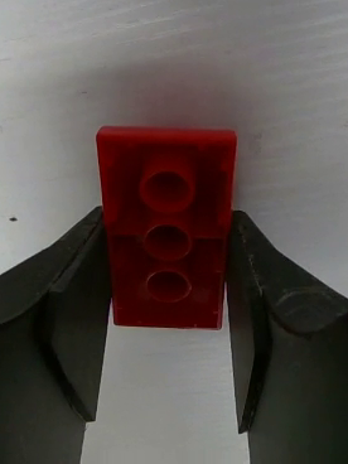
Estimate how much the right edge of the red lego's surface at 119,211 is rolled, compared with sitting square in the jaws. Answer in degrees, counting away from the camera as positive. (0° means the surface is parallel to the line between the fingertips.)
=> 0
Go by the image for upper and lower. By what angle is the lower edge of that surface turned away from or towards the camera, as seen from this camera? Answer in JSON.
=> {"direction": "away", "degrees": 33}
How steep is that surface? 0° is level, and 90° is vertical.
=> 6°
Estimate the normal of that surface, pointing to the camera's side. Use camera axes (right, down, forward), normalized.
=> [-0.04, 0.57, -0.82]
